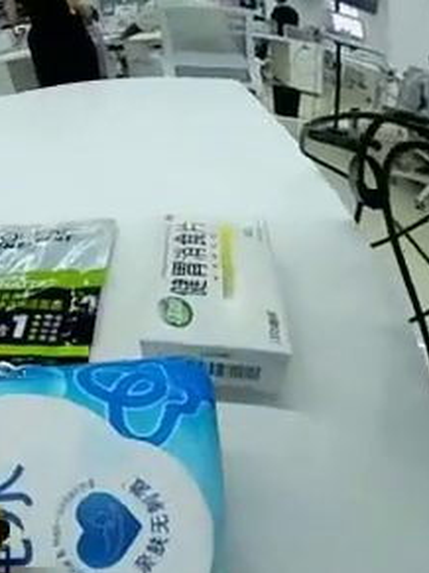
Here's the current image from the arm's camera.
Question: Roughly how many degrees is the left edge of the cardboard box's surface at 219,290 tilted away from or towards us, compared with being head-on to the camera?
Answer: towards us by 8 degrees

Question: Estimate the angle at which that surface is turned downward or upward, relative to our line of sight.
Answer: upward by 52 degrees

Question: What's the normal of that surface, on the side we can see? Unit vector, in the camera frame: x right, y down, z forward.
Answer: (0.08, -0.79, -0.61)

